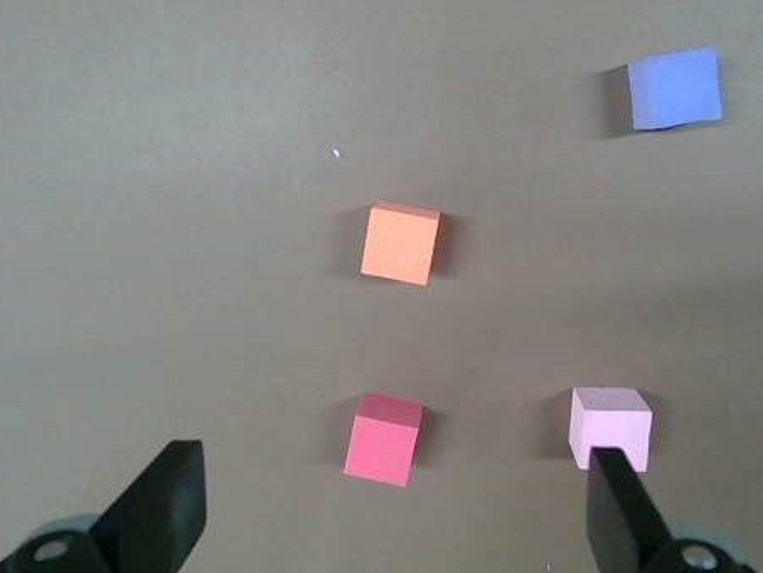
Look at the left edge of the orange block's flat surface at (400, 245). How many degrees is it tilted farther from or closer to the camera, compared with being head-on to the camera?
6° farther
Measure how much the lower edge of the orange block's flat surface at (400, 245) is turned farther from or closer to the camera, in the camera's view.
8° farther
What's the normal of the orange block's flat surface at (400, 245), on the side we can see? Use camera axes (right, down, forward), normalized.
(-0.13, 0.20, -0.97)
